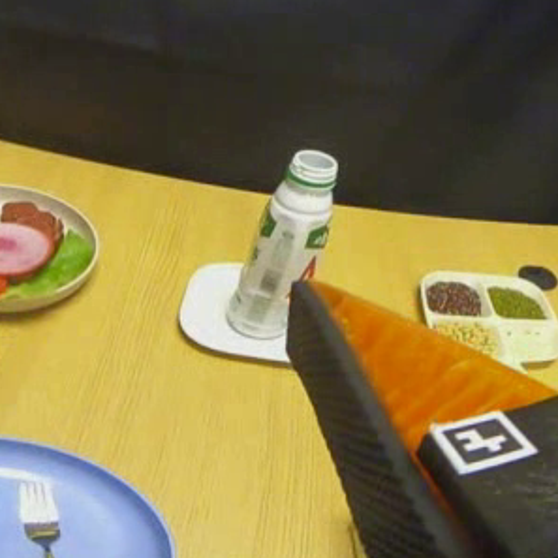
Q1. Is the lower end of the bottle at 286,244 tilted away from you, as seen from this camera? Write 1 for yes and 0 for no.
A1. 1

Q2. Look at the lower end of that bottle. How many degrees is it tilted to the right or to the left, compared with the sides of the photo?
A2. 23 degrees left

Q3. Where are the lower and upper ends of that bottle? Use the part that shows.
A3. 245,335 and 322,152

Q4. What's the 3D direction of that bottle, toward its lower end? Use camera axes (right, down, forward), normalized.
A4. (-0.27, 0.75, 0.60)

